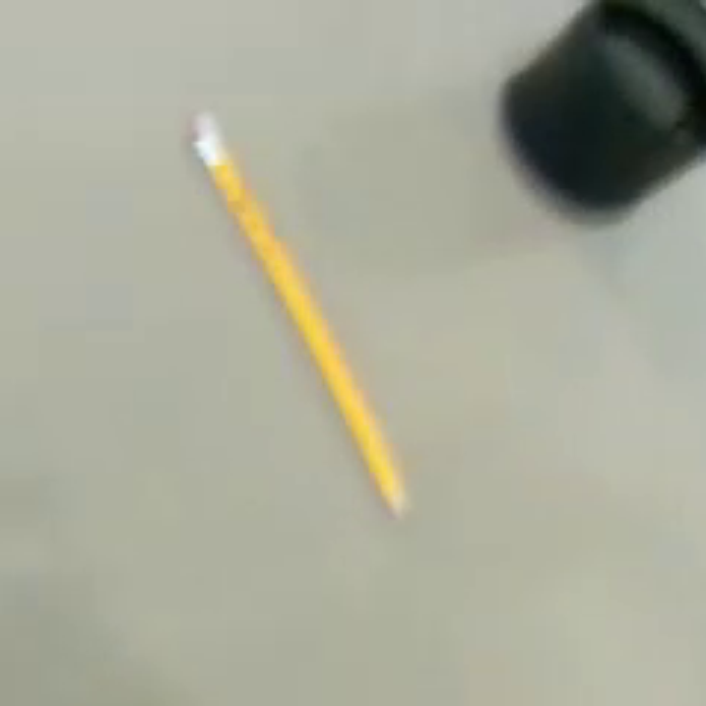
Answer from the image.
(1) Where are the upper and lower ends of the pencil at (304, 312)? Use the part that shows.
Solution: (191, 120) and (403, 511)
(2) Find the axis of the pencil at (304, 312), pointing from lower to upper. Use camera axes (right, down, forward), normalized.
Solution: x=-0.45, y=-0.89, z=0.09
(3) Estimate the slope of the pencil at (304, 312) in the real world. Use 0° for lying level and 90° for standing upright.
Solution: 0°.
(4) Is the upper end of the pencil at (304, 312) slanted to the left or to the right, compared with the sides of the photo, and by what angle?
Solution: 29° left.
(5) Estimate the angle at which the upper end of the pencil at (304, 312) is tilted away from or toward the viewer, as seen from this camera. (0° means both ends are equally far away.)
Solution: 8° away.
